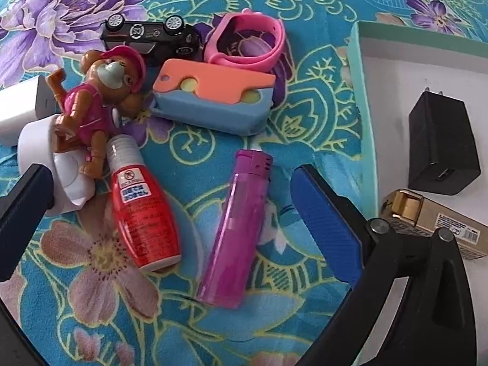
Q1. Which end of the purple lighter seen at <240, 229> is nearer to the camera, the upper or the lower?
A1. the lower end

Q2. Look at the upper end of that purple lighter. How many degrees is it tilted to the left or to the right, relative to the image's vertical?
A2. to the right by 13°

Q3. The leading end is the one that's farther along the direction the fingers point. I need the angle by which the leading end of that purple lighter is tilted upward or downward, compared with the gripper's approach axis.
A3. upward by 40°

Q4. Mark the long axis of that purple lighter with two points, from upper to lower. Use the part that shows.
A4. <255, 150> and <219, 306>

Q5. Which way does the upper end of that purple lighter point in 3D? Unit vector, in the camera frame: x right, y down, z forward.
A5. x=0.17, y=-0.94, z=0.31

